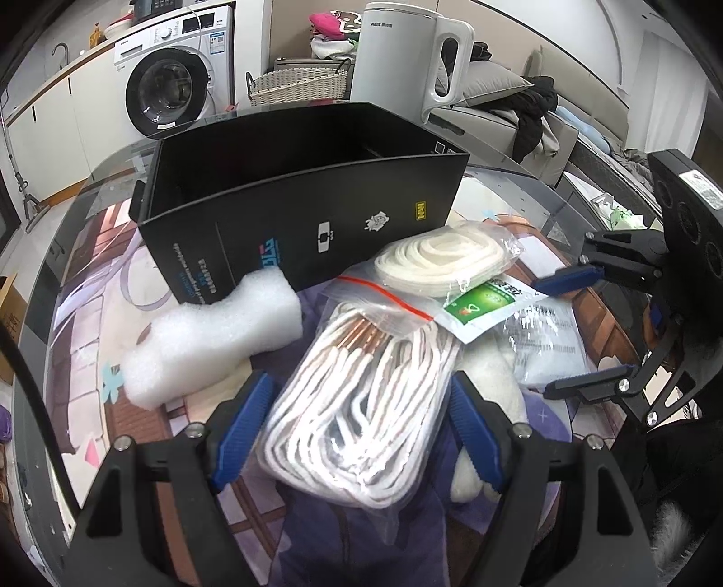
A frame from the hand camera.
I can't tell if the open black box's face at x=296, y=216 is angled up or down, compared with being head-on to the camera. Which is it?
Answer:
Down
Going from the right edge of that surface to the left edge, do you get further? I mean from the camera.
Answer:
No
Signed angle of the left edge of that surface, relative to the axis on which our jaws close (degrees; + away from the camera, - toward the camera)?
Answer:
-31
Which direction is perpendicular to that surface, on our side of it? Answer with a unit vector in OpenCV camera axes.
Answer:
x=0.52, y=0.67, z=-0.52
